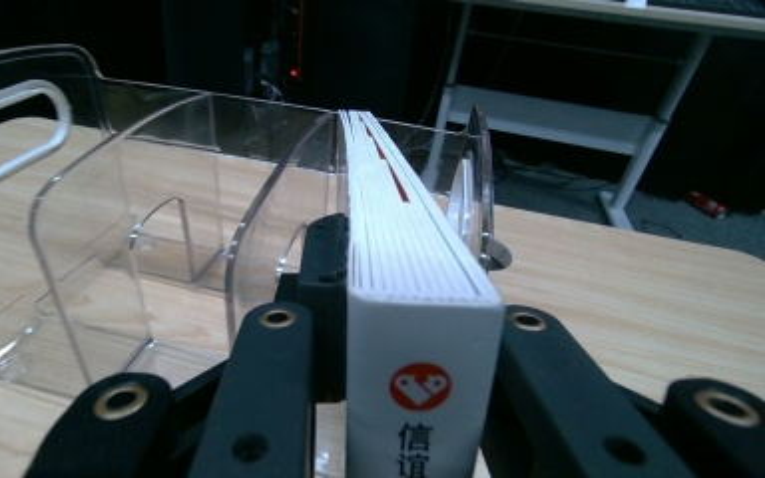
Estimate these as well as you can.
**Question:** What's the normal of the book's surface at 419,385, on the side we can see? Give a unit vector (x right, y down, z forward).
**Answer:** (0.09, 0.34, -0.94)

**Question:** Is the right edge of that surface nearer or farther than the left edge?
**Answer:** farther

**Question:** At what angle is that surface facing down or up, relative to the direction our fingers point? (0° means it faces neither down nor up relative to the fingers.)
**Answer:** 2° down

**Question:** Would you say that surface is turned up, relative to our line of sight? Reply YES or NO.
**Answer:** NO

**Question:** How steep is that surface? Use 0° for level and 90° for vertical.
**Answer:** 74°

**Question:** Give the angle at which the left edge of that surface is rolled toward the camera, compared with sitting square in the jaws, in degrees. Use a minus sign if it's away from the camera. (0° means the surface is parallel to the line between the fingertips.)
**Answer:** 0

